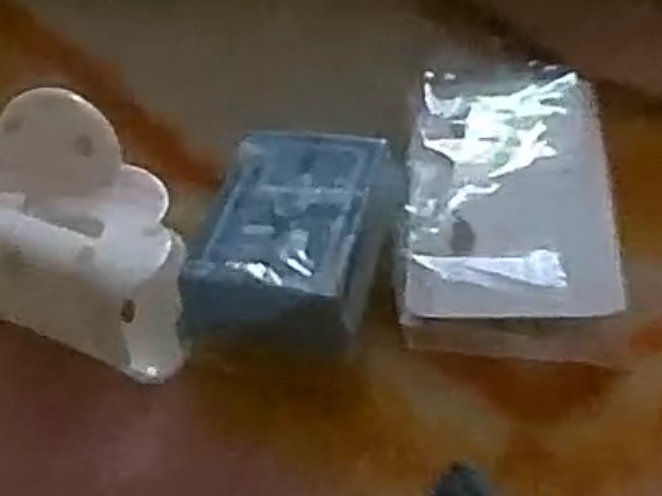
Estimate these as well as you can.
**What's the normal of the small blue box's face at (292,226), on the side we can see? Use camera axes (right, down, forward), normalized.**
[-0.06, -0.68, -0.74]

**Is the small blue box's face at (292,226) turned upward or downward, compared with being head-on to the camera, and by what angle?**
44 deg upward

